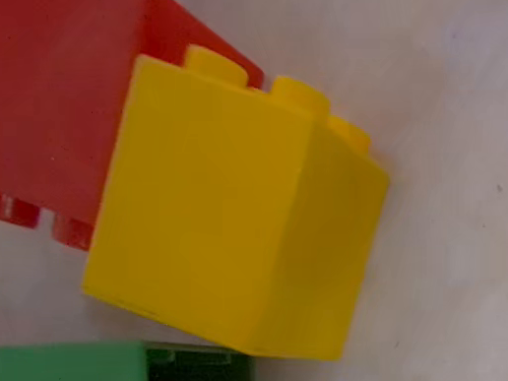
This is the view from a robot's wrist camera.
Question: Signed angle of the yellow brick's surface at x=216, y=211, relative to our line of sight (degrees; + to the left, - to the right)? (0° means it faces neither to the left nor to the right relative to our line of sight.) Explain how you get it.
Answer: Normal (right, down, forward): (-0.49, -0.21, -0.85)
Result: 33

